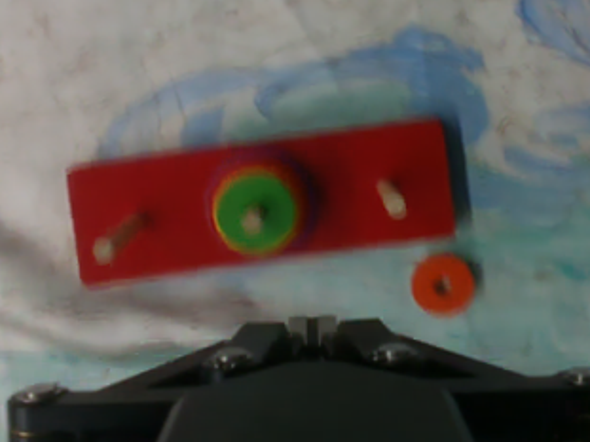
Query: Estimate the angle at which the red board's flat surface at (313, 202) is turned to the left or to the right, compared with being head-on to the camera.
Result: Left by 1 degree.
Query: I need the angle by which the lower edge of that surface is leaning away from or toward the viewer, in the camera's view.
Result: Away by 8 degrees.
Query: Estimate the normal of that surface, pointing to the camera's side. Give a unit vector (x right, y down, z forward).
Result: x=-0.03, y=0.16, z=-0.99
